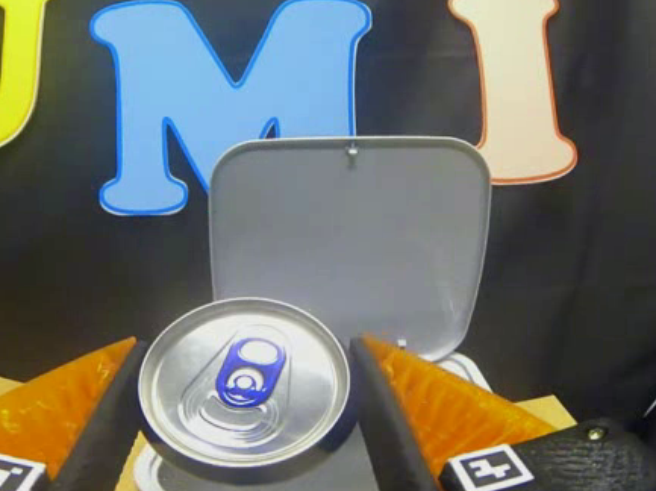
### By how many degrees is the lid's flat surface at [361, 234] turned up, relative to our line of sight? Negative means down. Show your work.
Normal (right, down, forward): x=0.02, y=0.38, z=-0.93
Result: -21

